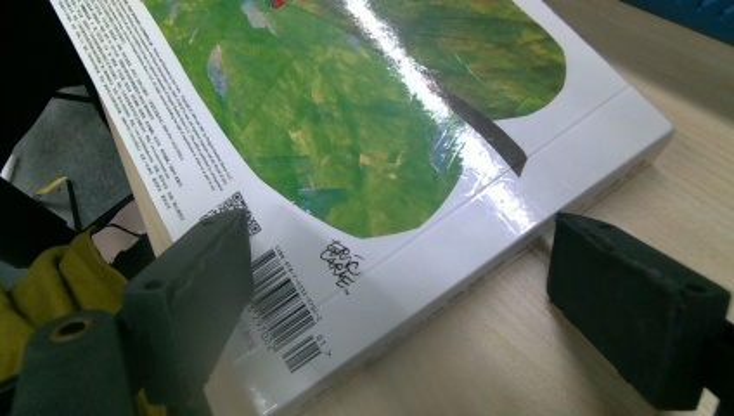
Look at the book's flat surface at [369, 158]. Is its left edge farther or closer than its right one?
Farther

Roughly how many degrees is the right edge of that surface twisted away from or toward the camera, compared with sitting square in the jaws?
Toward the camera by 10°

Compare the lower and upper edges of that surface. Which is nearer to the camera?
The lower edge

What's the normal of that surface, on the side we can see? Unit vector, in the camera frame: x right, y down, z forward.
(-0.16, -0.33, -0.93)

